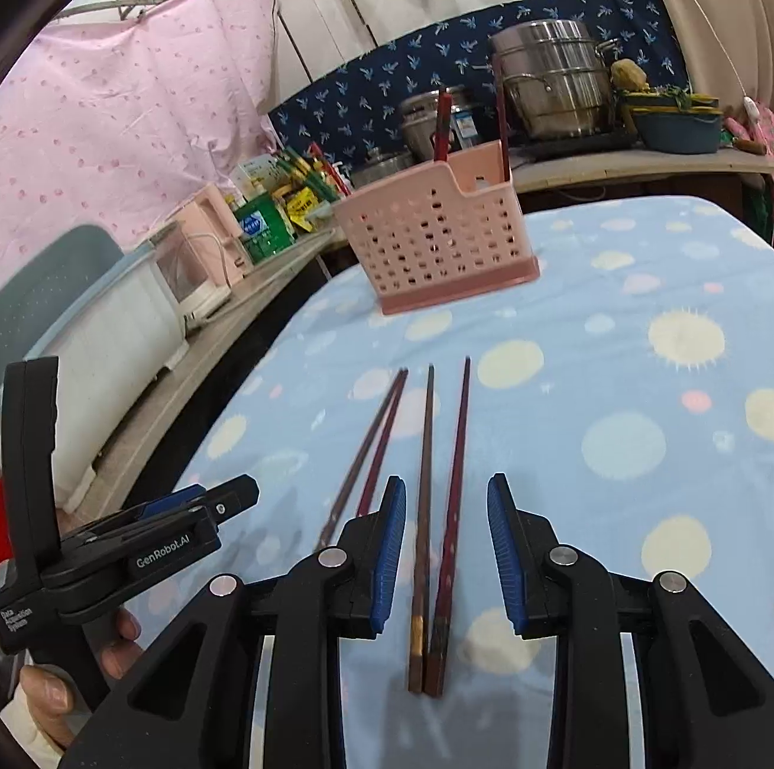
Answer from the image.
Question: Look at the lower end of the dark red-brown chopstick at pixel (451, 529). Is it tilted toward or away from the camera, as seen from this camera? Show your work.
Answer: Ends: lower (433, 696); upper (467, 357)
Axis, upper to lower (right, down, forward): (-0.21, 0.65, -0.73)
Result: Toward.

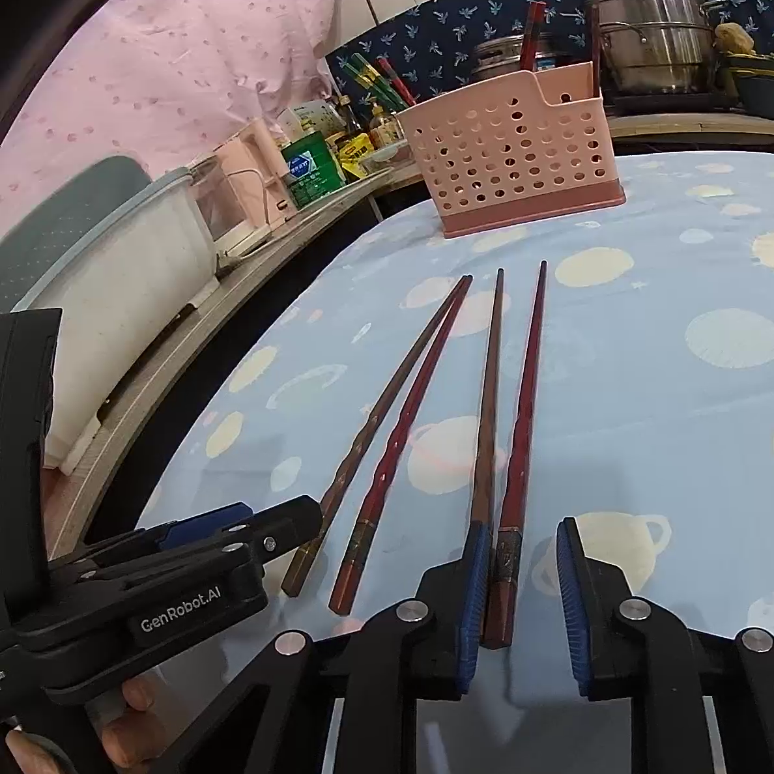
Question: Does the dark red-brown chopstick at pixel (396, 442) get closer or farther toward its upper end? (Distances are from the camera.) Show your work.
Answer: Ends: upper (470, 276); lower (338, 614)
Axis, lower to upper (right, down, forward): (0.34, -0.69, 0.64)
Result: Farther.

